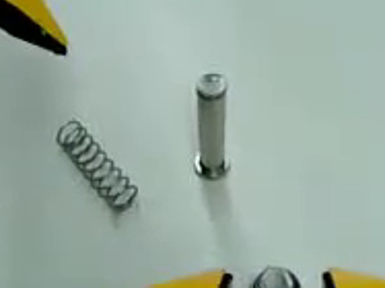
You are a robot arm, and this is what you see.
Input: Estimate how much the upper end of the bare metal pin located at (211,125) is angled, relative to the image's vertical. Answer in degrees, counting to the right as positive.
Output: 0
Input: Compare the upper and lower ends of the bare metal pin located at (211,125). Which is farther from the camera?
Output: the lower end
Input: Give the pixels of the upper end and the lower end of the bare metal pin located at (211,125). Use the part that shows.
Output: (211,73) and (211,177)
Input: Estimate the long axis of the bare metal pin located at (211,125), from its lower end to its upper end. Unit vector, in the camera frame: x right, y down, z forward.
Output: (-0.03, -0.59, -0.81)
